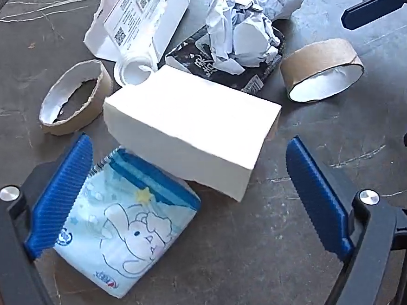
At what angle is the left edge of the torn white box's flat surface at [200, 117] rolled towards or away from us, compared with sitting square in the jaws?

towards us by 5°

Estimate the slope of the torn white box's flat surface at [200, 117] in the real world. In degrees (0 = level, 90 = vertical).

24°

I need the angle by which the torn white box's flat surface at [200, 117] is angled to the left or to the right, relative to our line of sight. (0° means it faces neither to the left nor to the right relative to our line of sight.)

to the right by 10°

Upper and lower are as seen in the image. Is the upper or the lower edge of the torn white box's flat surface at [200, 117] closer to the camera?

the lower edge

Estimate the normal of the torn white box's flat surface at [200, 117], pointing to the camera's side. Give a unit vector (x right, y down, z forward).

x=0.13, y=-0.66, z=-0.74

